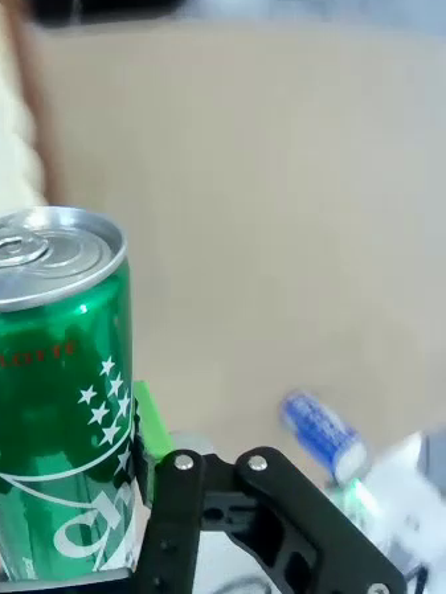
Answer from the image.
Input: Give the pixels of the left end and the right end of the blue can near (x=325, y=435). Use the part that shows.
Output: (x=286, y=397) and (x=363, y=472)
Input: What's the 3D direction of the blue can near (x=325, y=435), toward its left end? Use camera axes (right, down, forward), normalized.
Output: [-0.46, -0.32, 0.83]
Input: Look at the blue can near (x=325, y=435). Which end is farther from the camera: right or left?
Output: left
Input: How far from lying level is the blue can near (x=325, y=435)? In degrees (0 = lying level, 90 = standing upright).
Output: 84 degrees
